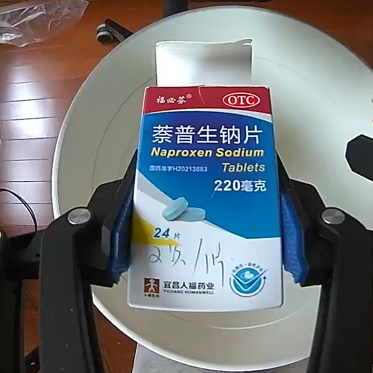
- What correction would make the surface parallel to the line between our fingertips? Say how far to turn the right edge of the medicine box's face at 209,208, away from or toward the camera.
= turn it away from the camera by 1°
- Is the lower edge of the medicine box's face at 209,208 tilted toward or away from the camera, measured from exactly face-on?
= toward
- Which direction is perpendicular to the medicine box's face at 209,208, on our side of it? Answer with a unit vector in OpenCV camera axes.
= (-0.05, -0.25, -0.97)
